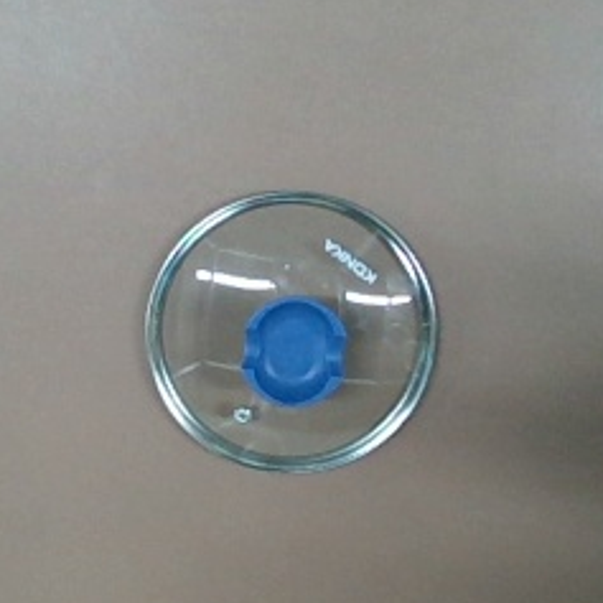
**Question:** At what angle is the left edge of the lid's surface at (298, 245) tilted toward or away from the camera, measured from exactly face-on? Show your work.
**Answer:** Normal (right, down, forward): [0.05, 0.18, -0.98]
Result: 3 degrees toward.

